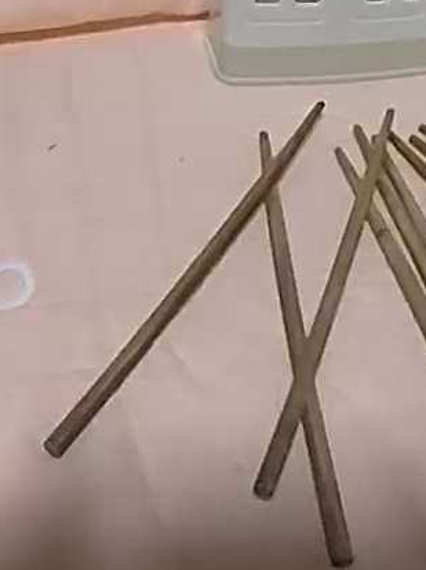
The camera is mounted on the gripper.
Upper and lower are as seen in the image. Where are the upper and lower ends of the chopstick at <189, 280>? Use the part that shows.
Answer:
<326, 102> and <49, 453>
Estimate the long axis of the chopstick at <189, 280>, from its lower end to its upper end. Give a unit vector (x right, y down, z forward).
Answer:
(0.46, -0.62, 0.63)
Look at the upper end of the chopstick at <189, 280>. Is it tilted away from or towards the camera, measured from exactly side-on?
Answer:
away
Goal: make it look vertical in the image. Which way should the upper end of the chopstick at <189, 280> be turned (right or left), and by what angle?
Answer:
turn it left by 38 degrees
